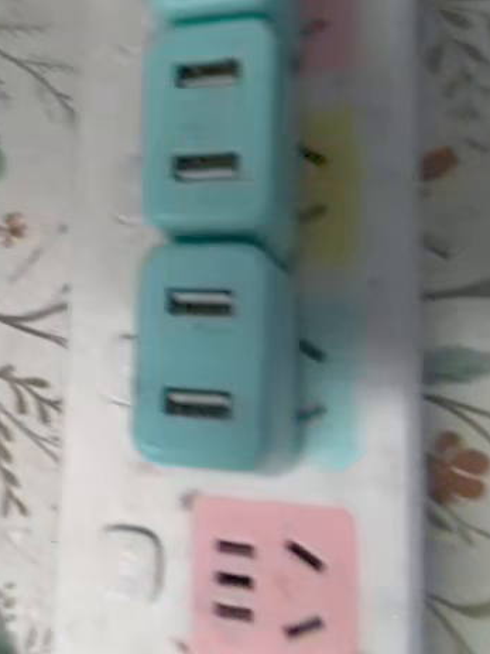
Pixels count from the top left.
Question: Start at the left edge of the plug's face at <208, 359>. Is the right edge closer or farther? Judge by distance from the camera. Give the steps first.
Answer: Normal (right, down, forward): x=-0.16, y=-0.11, z=-0.98
Result: closer

